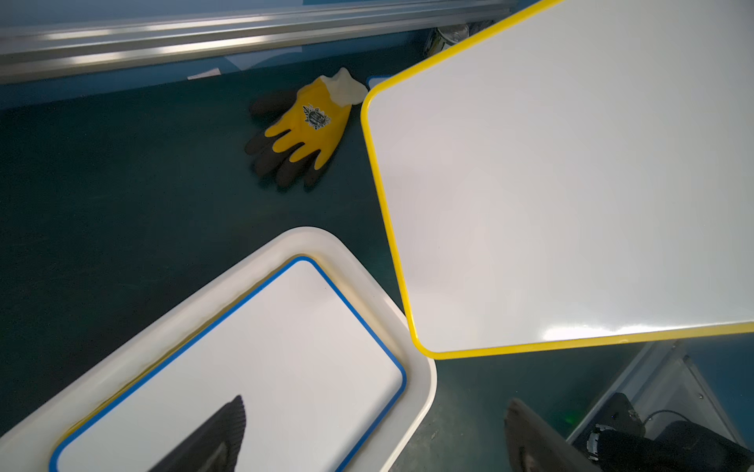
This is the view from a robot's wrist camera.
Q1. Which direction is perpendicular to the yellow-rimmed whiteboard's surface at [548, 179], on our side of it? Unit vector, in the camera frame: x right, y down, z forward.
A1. [-0.32, 0.18, -0.93]

